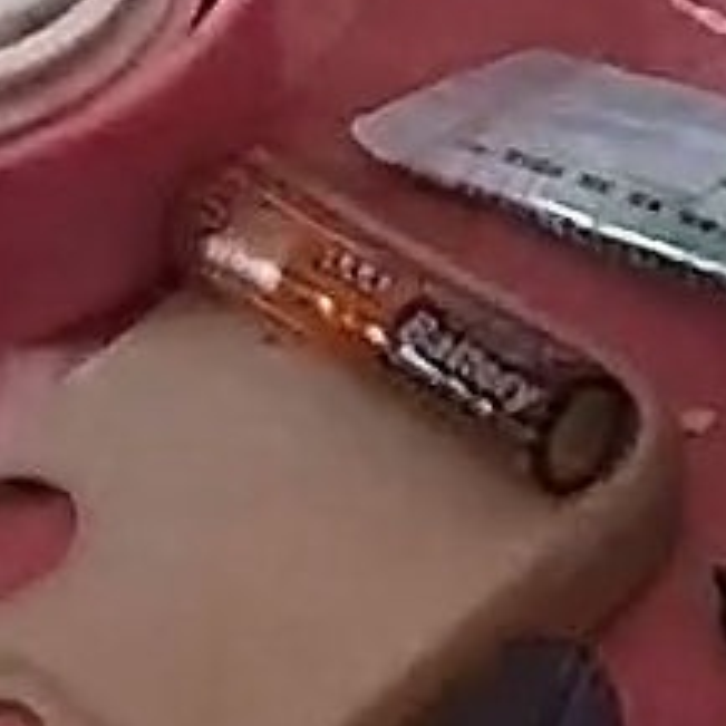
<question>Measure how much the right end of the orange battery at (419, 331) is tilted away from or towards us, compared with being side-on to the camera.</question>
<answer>Towards by 37 degrees</answer>
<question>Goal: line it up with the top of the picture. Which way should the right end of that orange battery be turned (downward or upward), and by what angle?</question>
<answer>Turn it up by 30 degrees</answer>
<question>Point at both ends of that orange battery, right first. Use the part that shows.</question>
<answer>(637, 452) and (205, 206)</answer>
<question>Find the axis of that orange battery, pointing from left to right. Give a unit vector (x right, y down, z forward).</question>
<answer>x=0.69, y=0.40, z=-0.61</answer>
